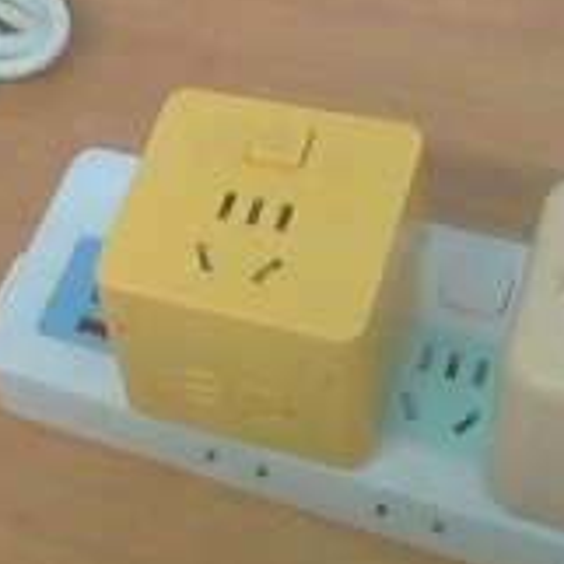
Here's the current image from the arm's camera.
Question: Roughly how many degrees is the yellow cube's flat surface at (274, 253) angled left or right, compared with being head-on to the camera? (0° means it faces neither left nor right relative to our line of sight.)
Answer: 3° left

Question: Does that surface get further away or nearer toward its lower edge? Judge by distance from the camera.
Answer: nearer

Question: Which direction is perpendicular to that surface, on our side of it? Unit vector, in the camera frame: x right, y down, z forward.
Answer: [-0.04, -0.54, -0.84]

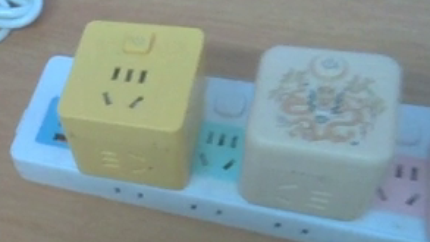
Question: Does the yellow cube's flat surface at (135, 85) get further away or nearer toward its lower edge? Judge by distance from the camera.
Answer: nearer

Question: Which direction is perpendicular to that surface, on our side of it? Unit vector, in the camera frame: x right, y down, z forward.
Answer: [0.01, -0.53, -0.85]

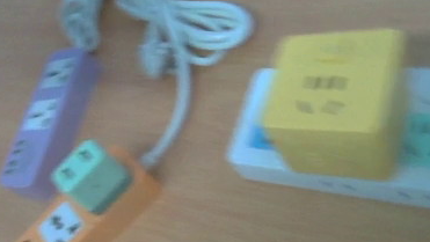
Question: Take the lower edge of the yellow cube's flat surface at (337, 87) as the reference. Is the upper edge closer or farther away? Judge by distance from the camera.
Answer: farther away

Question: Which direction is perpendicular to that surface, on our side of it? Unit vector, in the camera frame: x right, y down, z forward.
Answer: [-0.39, -0.48, -0.79]

